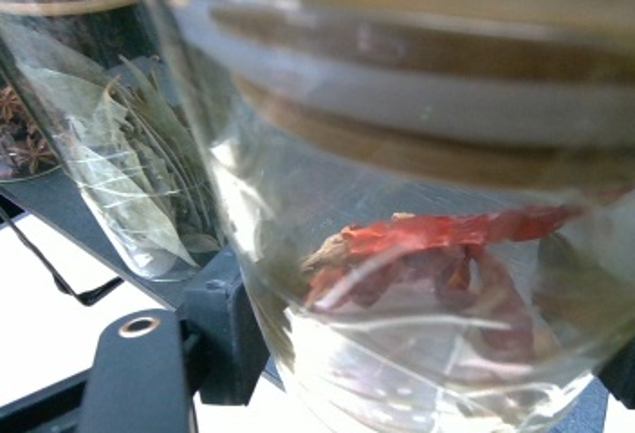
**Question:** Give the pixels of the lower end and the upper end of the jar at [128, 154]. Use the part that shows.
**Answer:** [185, 278] and [56, 0]

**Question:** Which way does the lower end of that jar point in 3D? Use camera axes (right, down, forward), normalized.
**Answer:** [0.11, 0.79, 0.61]

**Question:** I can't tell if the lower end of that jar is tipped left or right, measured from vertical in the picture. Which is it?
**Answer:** right

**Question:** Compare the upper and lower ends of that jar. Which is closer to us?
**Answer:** the upper end

